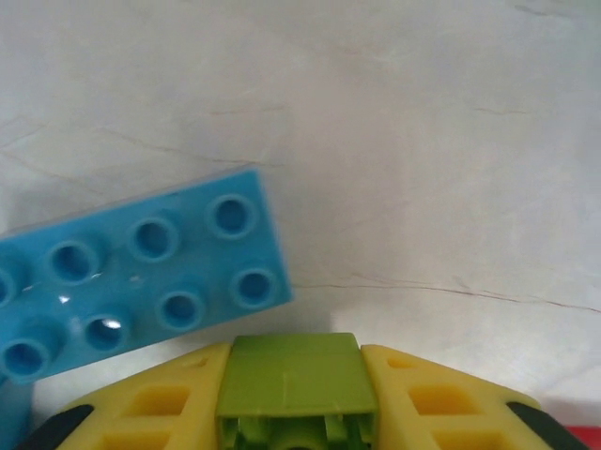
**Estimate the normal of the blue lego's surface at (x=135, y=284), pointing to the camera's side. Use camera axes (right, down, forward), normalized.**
[0.17, 0.20, -0.96]

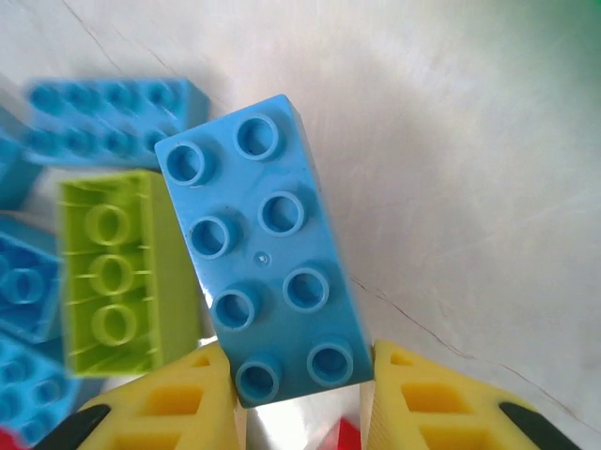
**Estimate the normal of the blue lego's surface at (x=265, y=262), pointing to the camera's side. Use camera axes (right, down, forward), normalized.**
[-0.13, 0.08, -0.99]

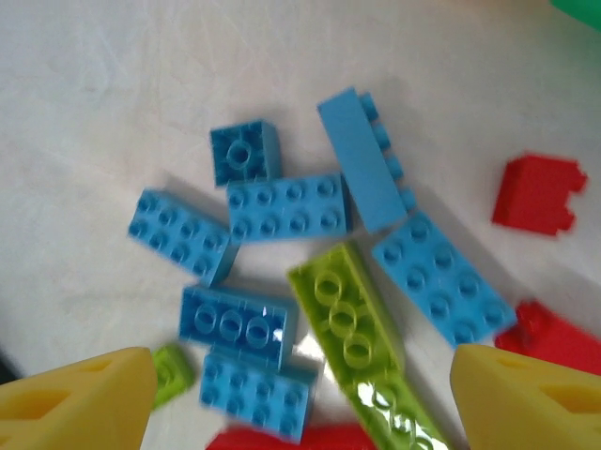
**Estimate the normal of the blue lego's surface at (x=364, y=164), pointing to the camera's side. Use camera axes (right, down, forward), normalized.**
[-0.31, 0.05, -0.95]

